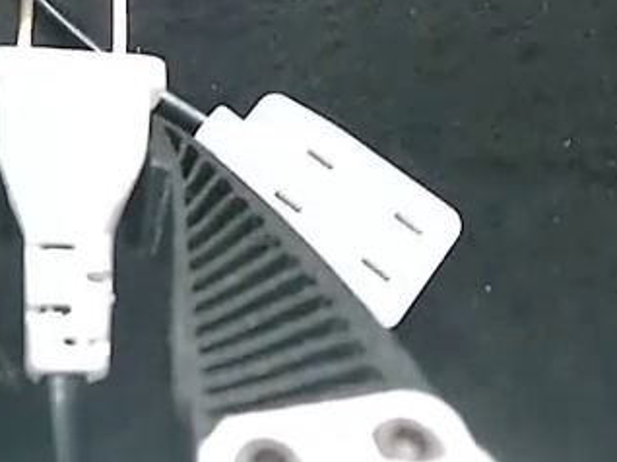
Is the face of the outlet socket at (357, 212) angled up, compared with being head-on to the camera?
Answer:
yes
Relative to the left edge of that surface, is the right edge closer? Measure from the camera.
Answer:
no
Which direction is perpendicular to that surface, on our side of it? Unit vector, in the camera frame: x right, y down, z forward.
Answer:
[0.16, -0.19, -0.97]
